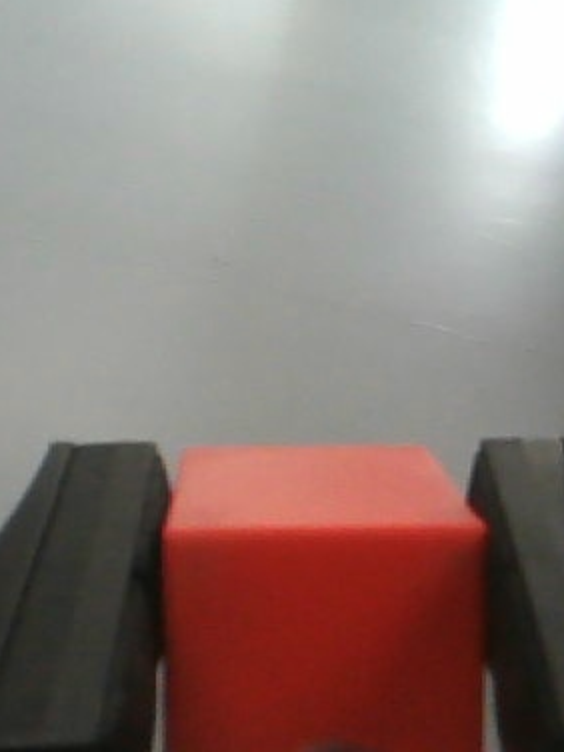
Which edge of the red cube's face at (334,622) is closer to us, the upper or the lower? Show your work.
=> Normal (right, down, forward): x=0.00, y=0.27, z=-0.96
Result: Upper.
